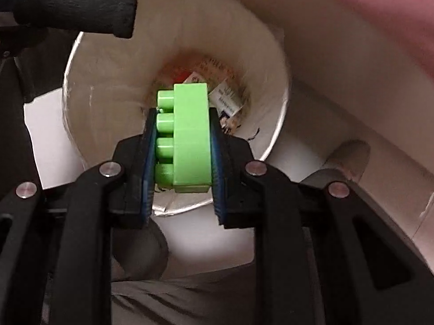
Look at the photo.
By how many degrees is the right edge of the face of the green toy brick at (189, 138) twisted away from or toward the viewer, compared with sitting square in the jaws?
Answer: 2° toward the viewer
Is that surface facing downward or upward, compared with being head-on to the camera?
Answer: Upward
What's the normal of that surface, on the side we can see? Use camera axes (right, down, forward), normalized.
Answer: x=0.09, y=-0.24, z=-0.97
